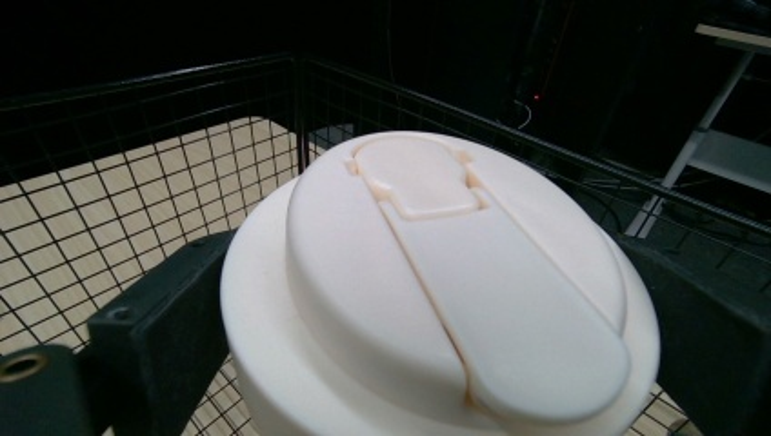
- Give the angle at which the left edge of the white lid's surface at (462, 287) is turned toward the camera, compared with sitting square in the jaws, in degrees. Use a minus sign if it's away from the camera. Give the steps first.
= Normal (right, down, forward): (0.11, -0.73, -0.67)
Line between the fingertips: (1.00, 0.01, 0.01)
Result: 6
